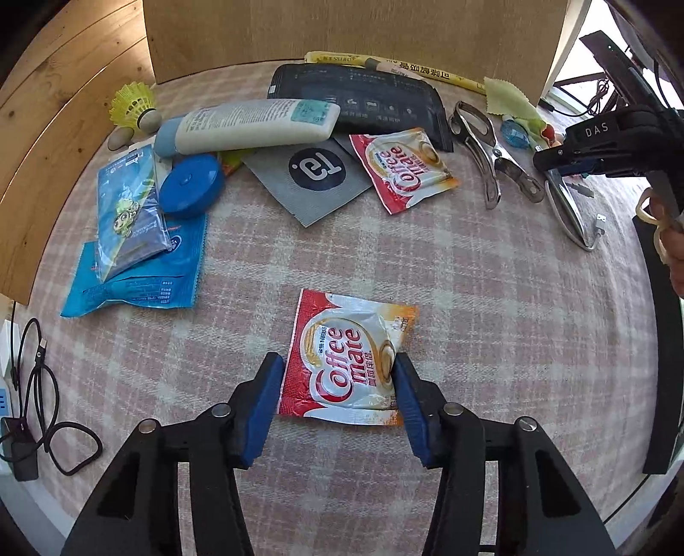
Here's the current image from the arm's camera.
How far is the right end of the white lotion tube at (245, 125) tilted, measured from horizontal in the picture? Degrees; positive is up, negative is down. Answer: 7
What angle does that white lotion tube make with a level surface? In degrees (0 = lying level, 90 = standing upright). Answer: 5°.
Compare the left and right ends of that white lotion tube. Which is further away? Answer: The left end.
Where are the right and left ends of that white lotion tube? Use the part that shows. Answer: (339, 120) and (153, 144)
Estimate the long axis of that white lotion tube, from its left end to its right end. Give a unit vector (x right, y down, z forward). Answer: [0.99, 0.12, -0.11]
